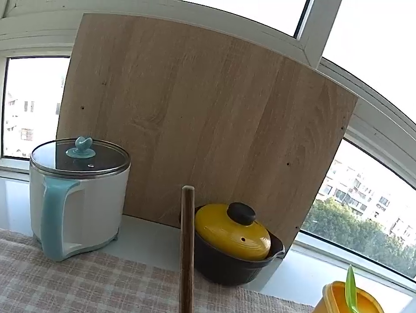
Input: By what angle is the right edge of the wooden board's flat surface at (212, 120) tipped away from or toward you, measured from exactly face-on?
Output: 3 degrees away from me
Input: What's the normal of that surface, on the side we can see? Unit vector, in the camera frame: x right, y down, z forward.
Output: x=0.04, y=0.21, z=-0.98
